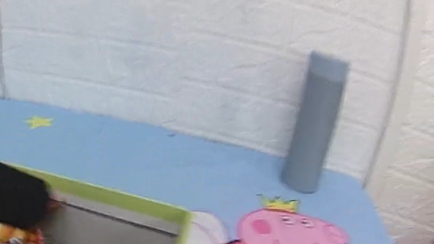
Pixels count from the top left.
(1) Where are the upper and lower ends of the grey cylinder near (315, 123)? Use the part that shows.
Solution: (328, 55) and (297, 190)
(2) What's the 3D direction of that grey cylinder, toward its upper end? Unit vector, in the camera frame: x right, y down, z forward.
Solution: [0.18, -0.94, -0.29]
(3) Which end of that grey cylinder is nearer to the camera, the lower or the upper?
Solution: The upper end
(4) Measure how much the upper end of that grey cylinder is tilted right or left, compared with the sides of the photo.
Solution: 13° right
